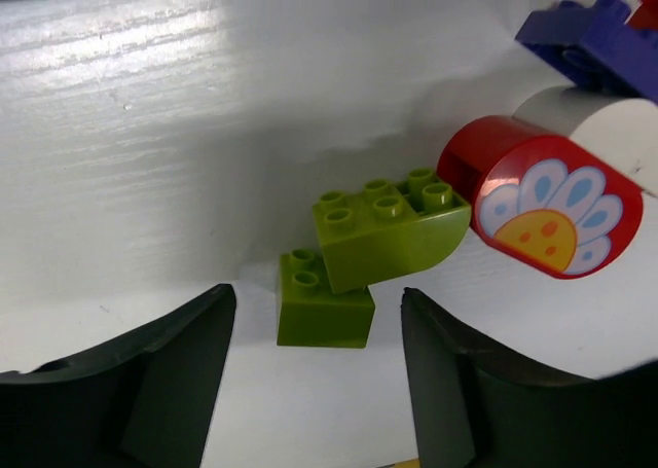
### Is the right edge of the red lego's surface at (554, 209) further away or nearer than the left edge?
Further away.

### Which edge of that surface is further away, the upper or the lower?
The lower edge.

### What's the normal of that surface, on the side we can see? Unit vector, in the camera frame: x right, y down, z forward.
x=0.11, y=0.44, z=-0.89

